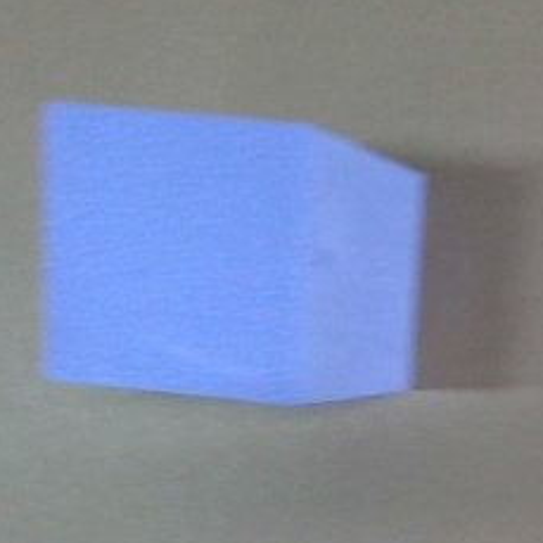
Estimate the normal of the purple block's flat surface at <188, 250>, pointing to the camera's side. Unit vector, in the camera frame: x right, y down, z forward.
[-0.50, -0.03, -0.86]
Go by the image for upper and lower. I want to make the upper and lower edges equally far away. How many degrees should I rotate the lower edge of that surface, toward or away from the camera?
Turn it away from the camera by 3 degrees
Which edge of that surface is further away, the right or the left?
The left edge
